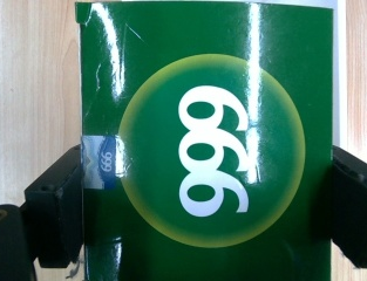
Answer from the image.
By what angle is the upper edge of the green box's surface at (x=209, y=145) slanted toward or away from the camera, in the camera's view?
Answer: toward the camera by 4°
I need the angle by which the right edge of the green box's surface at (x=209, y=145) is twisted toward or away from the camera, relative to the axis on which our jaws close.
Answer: away from the camera by 2°
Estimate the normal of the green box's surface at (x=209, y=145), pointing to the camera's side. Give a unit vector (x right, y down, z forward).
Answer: (0.05, 0.04, -1.00)
